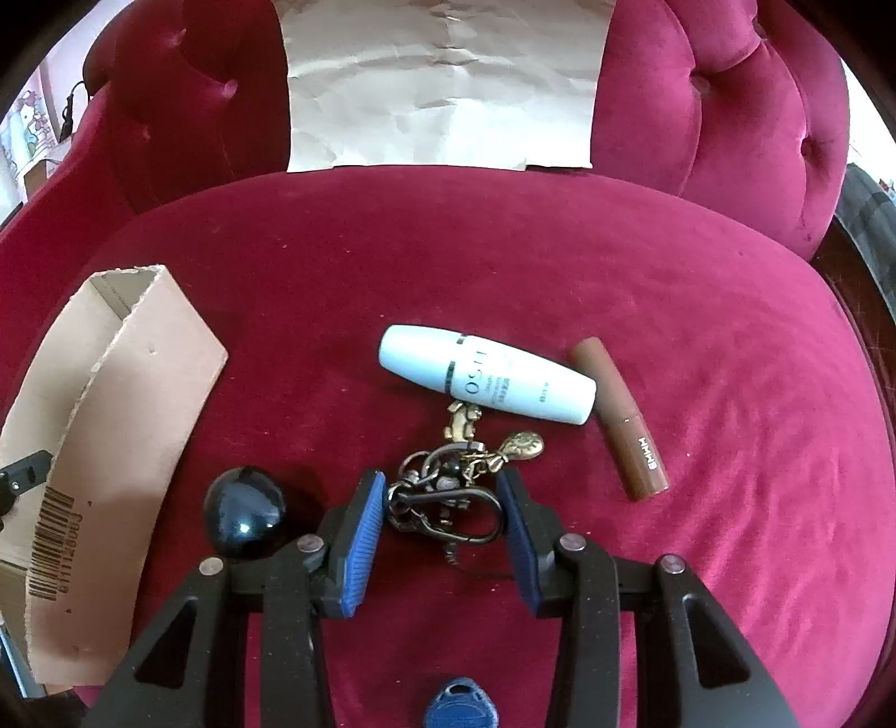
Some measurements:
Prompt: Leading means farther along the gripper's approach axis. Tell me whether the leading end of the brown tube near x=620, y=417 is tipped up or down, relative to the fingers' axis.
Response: up

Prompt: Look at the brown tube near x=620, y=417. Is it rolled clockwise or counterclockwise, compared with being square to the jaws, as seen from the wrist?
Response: counterclockwise

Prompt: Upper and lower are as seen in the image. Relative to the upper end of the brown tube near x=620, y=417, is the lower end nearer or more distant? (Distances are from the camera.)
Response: nearer

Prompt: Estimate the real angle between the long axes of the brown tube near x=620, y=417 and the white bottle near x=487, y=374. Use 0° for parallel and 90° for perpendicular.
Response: 57 degrees

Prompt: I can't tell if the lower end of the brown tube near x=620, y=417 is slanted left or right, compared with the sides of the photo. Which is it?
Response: right

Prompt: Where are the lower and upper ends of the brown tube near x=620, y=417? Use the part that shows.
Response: x=649, y=498 and x=585, y=338

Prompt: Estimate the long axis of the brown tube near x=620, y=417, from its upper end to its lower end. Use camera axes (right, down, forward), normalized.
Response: x=0.25, y=0.85, z=-0.47

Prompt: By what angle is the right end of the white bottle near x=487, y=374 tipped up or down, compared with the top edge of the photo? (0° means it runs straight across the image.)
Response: 16 degrees down

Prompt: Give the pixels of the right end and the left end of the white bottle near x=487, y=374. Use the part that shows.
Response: x=594, y=405 and x=379, y=344

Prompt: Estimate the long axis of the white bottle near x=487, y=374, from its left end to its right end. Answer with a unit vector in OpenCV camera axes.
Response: x=0.95, y=0.27, z=-0.17

